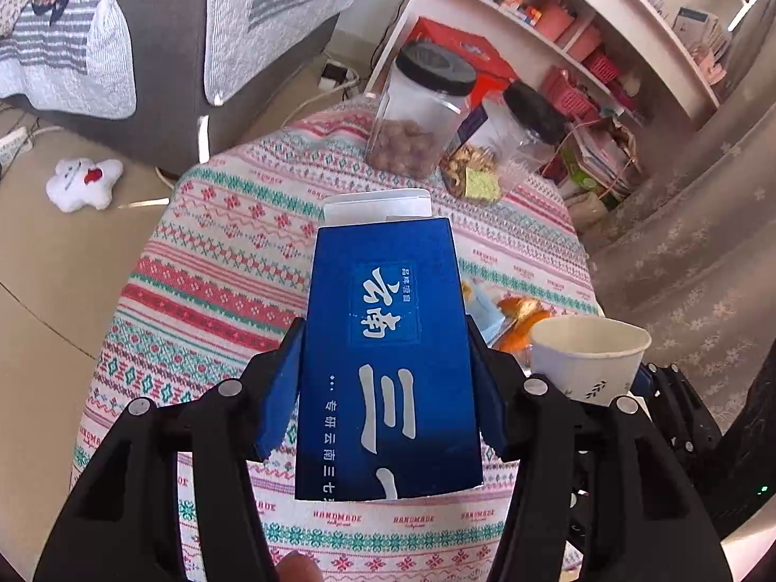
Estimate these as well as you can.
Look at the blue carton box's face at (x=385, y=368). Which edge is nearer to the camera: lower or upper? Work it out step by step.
Normal (right, down, forward): x=-0.09, y=-0.48, z=-0.87
Result: The lower edge.
